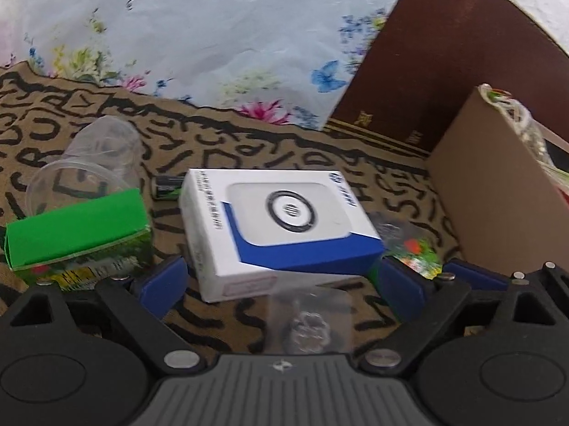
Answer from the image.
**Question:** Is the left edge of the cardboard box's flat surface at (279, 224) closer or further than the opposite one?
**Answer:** Closer

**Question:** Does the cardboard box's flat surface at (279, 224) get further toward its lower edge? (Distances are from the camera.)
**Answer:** Nope

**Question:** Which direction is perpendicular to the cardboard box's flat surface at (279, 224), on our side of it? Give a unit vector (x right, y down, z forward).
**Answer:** [0.37, -0.61, -0.70]

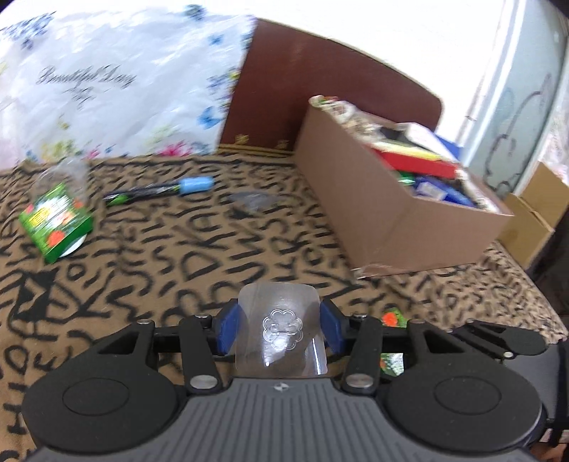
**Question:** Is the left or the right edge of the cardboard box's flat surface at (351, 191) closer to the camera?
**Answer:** Right

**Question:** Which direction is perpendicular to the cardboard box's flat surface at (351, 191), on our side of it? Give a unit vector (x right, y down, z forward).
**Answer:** [-0.93, 0.00, -0.38]

